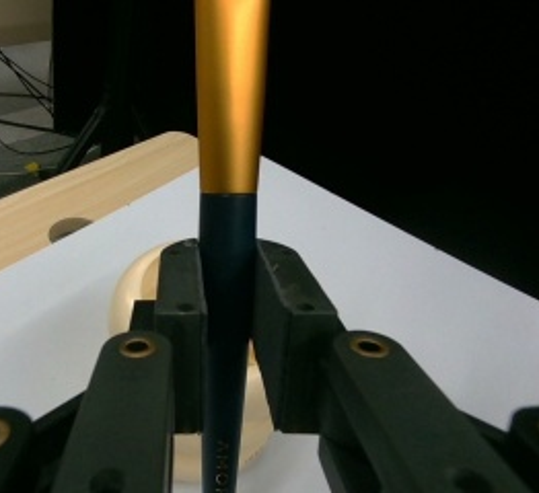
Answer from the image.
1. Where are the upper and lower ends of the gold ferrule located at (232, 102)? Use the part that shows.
(236, 0) and (228, 192)
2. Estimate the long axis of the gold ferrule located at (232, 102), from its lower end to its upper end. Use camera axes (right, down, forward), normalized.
(0.07, -0.95, -0.30)
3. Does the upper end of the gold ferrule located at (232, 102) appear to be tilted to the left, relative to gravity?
Yes
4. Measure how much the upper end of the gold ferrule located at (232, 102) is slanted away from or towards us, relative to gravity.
Away from us by 21 deg
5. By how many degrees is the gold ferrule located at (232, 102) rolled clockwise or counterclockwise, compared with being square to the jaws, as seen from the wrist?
Clockwise by 1 deg
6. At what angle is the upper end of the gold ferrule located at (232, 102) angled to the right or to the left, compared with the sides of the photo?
To the right by 2 deg
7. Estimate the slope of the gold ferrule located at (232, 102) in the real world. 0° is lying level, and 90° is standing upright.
66 deg
